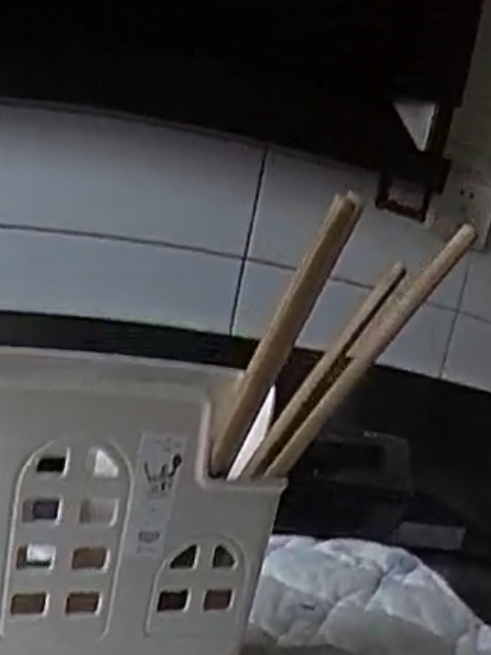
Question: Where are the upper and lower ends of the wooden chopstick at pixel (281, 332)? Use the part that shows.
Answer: (356, 194) and (208, 474)

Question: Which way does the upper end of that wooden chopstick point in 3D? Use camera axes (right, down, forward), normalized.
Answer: (0.37, -0.79, -0.48)

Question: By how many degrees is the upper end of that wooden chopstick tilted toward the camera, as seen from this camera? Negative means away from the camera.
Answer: 29

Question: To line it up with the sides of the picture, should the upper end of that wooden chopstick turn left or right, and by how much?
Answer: turn it 28 degrees left

